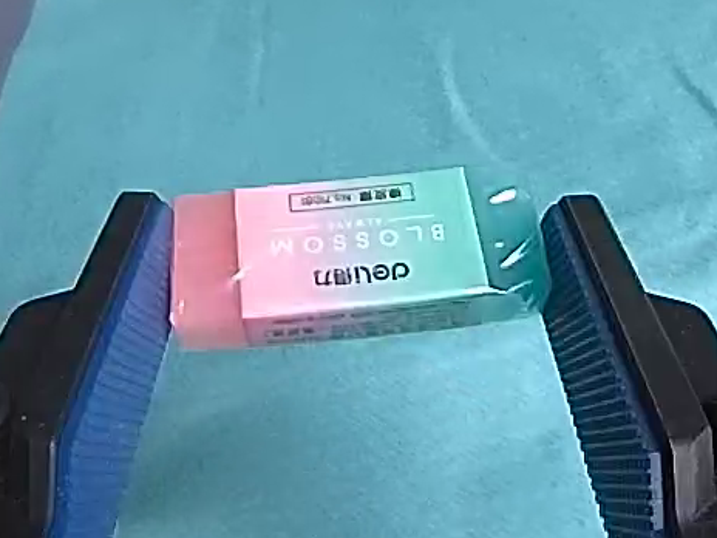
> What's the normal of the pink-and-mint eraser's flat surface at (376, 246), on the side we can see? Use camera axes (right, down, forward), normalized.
[0.00, -0.43, -0.90]
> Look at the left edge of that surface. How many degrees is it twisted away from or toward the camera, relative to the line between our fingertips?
0°.
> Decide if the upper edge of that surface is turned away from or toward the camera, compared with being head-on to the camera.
Away.
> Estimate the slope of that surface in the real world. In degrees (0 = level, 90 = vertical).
19°.
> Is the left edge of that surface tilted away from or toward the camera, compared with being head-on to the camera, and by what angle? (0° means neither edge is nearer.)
Toward by 1°.
